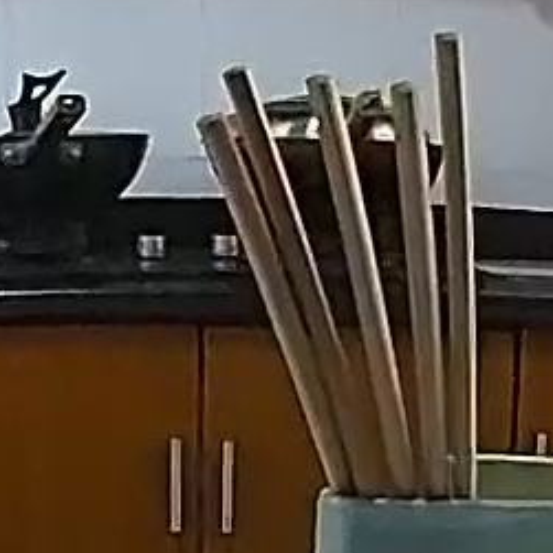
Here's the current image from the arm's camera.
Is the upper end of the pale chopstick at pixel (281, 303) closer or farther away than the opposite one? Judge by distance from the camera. Closer
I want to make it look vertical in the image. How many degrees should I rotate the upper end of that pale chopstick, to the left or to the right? Turn it right by 19°
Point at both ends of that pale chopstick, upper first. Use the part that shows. (211, 113) and (345, 495)
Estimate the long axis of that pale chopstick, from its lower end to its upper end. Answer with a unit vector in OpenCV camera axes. x=-0.30, y=-0.88, z=-0.37
